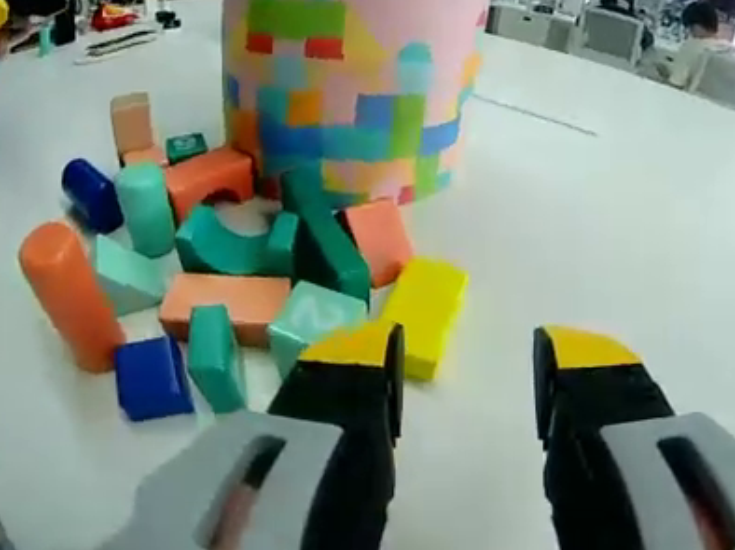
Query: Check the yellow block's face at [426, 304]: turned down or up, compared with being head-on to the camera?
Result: up
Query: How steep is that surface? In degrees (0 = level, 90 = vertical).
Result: 2 degrees
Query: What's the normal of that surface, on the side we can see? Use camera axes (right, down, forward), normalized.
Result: [0.04, -0.70, -0.72]
